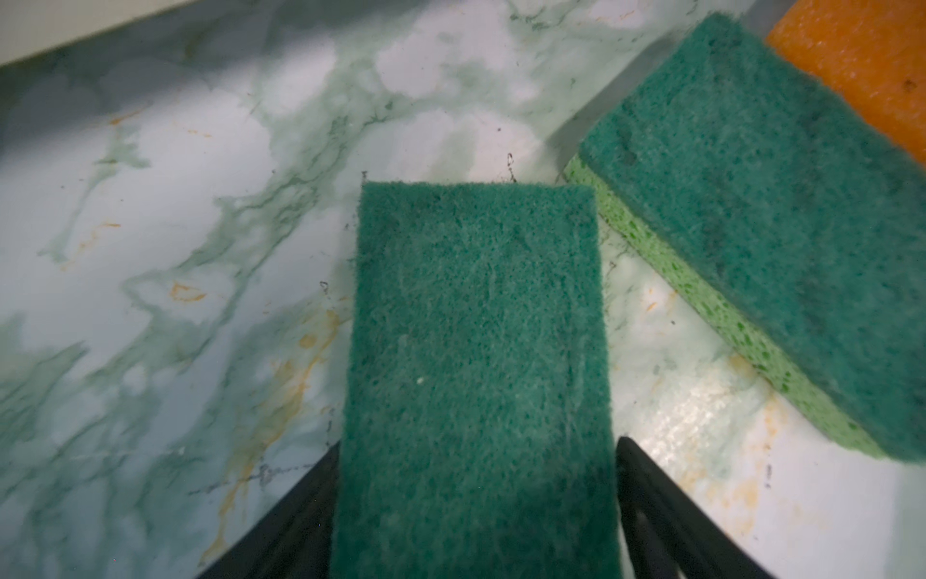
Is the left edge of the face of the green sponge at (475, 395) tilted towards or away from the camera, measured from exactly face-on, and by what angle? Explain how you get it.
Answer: Normal (right, down, forward): [-0.04, -0.15, -0.99]
Result: 0 degrees
